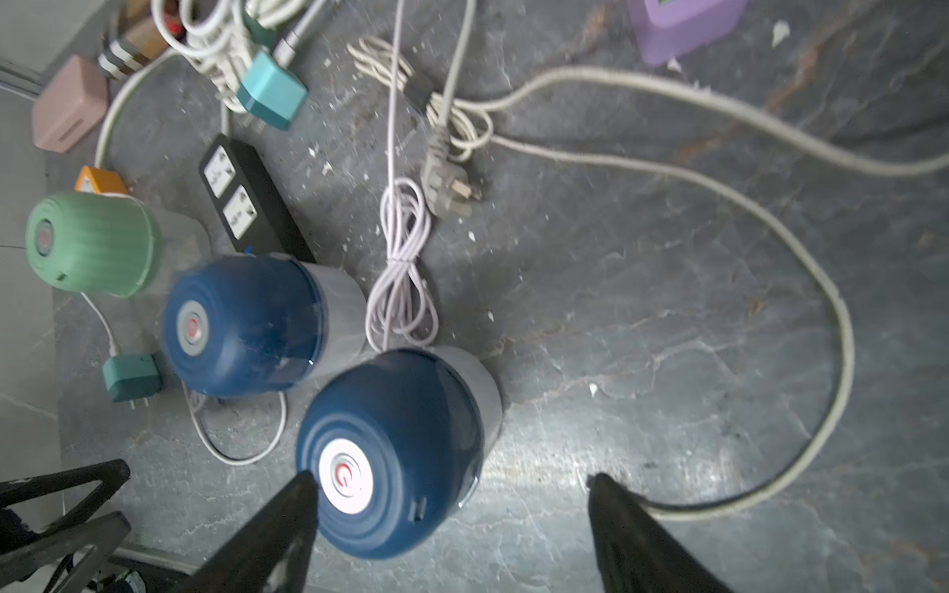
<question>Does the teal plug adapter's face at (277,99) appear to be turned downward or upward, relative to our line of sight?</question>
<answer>Downward</answer>
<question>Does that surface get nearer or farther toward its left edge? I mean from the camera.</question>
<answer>Nearer</answer>
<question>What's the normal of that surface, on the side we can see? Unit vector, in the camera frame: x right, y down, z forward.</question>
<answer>x=0.54, y=0.80, z=-0.28</answer>
